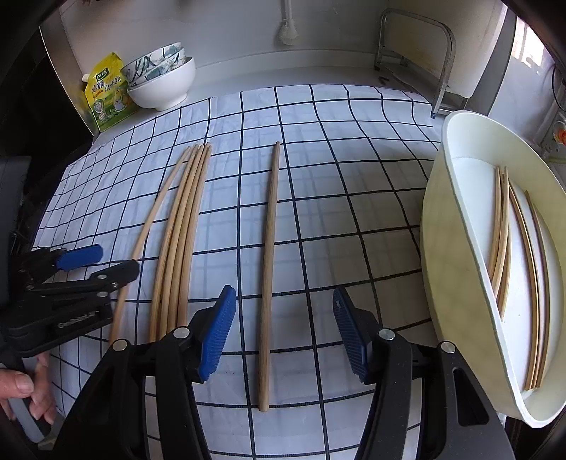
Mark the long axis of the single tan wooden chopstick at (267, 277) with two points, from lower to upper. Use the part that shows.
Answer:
(262, 412) and (276, 141)
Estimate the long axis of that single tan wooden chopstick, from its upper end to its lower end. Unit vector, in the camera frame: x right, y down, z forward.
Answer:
[-0.02, 0.87, -0.50]
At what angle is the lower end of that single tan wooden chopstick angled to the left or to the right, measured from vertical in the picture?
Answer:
3 degrees left
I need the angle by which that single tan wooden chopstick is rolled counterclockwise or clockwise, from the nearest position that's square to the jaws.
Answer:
2 degrees CW
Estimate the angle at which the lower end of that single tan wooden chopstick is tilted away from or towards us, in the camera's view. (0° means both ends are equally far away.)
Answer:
26 degrees towards
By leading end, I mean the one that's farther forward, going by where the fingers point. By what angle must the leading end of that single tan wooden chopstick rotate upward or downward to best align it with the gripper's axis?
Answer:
turn it 48 degrees down
